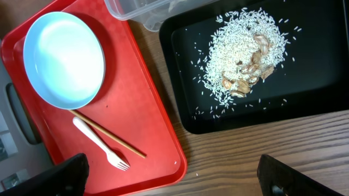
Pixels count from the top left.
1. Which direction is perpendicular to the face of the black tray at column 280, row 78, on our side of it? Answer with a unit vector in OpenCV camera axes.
(-0.23, 0.19, -0.96)
